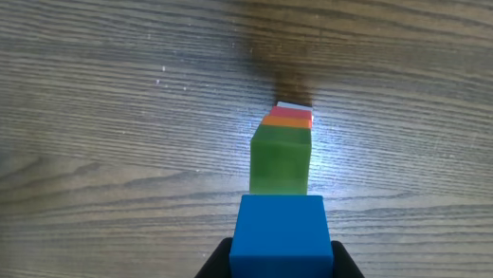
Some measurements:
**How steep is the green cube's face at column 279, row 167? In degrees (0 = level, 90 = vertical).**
3 degrees

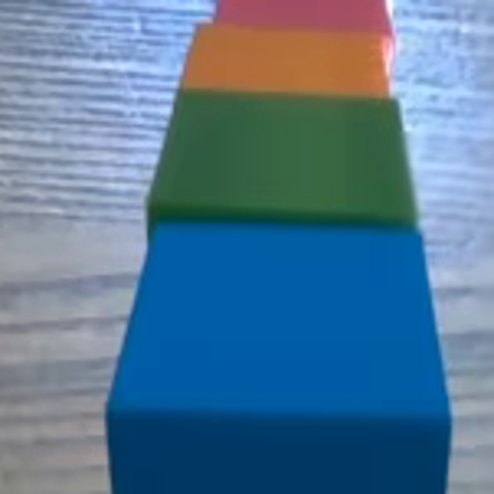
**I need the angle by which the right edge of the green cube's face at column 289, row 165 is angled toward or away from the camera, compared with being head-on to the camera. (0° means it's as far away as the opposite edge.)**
4 degrees away

